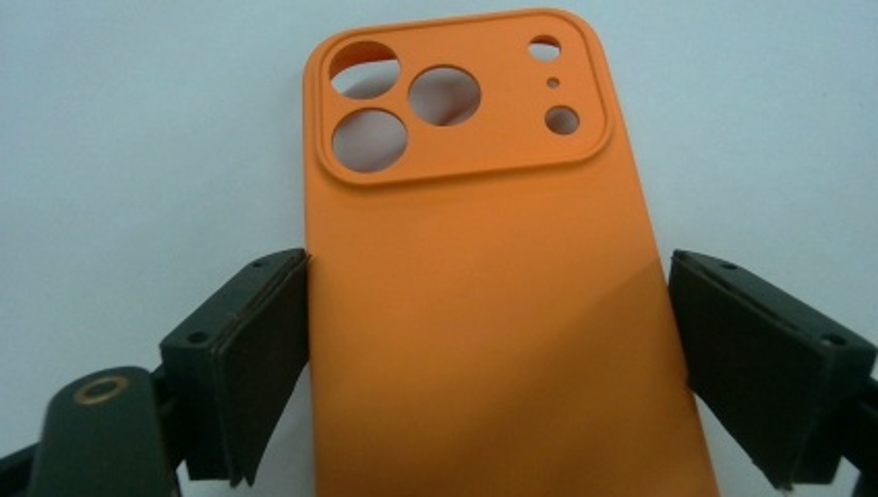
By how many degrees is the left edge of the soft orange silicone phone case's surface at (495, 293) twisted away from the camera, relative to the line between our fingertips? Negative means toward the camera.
1

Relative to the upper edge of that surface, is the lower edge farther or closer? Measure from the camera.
Closer.

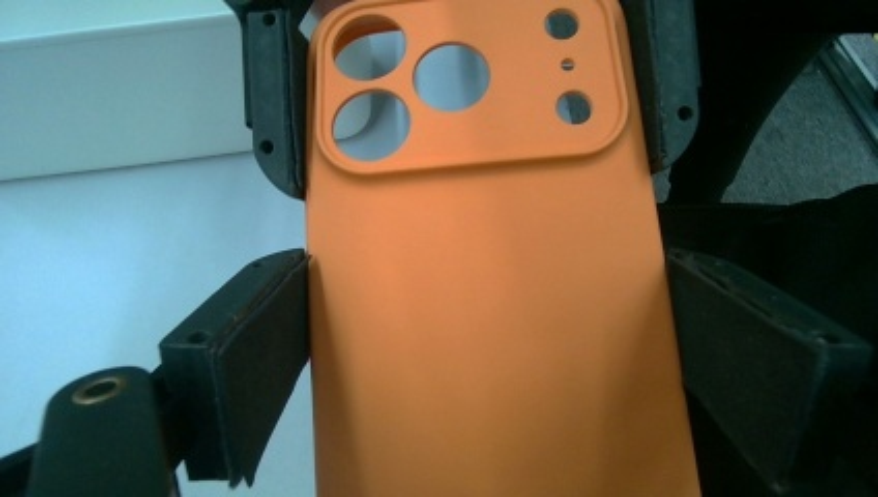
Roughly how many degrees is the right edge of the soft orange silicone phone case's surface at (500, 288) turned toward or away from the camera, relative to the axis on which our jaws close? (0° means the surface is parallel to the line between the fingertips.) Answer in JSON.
{"direction": "toward", "degrees": 4}

